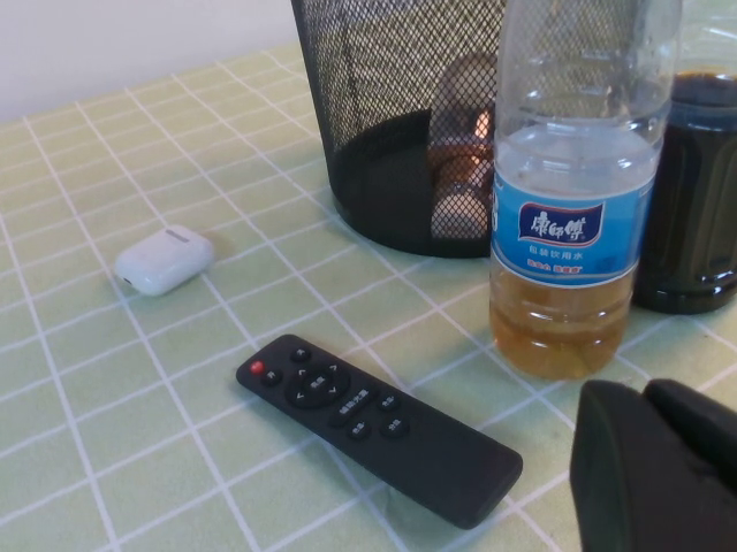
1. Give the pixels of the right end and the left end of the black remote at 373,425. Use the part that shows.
504,505 and 249,349
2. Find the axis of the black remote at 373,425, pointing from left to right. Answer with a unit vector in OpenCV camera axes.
(0.72, 0.31, -0.62)
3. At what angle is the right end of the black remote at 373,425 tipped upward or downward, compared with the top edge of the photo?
31 degrees down
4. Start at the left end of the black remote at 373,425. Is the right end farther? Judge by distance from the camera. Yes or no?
no
